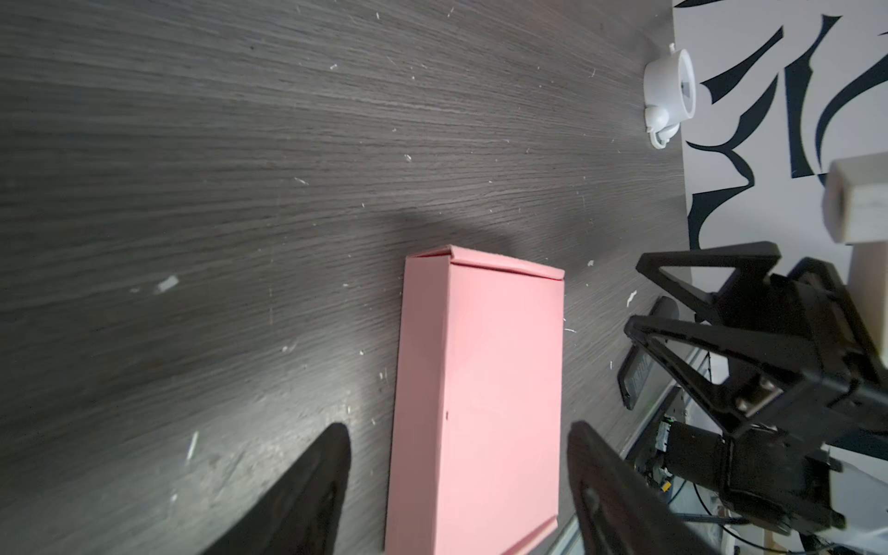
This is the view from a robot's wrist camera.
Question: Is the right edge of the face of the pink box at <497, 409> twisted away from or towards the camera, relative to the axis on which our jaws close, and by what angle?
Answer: 40° away

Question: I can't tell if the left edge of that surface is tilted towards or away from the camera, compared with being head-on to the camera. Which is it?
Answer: Towards

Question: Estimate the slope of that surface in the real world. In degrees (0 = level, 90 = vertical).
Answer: 0°

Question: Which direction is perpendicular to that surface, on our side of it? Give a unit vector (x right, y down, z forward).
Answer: x=0.62, y=0.00, z=-0.78

